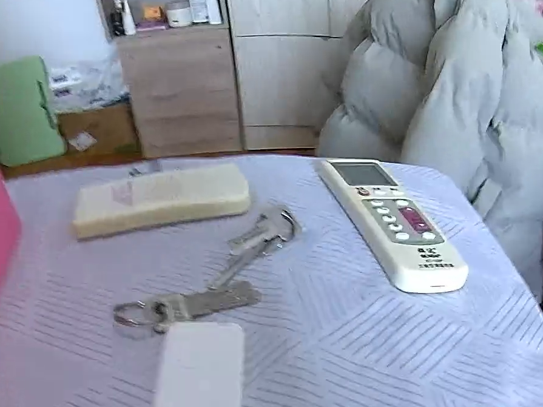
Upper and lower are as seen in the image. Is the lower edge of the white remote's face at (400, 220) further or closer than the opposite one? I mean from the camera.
Closer
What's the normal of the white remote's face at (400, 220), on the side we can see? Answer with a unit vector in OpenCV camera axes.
x=0.02, y=-0.86, z=-0.52
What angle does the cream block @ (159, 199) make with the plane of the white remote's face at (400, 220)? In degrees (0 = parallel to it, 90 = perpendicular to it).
1°
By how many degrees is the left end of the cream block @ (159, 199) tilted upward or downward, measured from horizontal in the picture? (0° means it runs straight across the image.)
11° down
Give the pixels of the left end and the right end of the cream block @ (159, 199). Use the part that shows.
(70, 219) and (248, 185)
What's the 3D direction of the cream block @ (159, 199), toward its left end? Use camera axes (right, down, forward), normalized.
x=-0.96, y=0.14, z=-0.23
